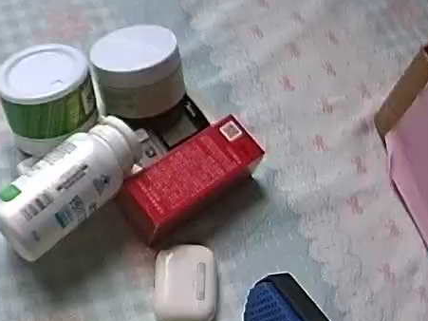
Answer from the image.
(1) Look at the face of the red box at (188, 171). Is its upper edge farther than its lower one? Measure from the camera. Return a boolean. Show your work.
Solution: Normal (right, down, forward): [0.22, -0.48, -0.85]
Result: true
